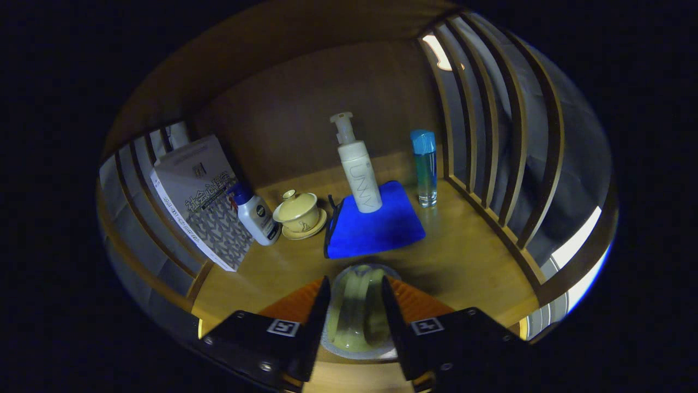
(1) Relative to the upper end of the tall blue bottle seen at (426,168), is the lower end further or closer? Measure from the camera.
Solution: Further.
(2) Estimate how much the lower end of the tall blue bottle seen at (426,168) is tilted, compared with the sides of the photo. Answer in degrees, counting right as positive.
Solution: 2
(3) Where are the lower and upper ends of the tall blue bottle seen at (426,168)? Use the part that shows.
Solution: (426,207) and (423,130)
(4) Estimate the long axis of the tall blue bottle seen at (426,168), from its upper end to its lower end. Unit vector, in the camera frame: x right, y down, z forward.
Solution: x=0.24, y=0.81, z=0.54
